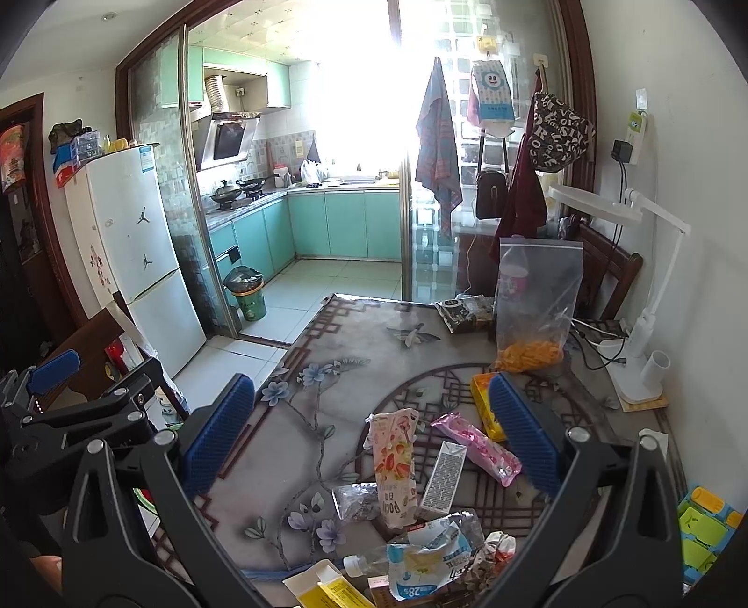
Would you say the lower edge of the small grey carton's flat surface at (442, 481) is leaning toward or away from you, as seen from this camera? Toward me.
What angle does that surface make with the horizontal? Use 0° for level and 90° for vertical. 2°.
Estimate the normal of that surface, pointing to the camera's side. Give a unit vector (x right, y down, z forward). x=-0.02, y=-0.84, z=-0.54
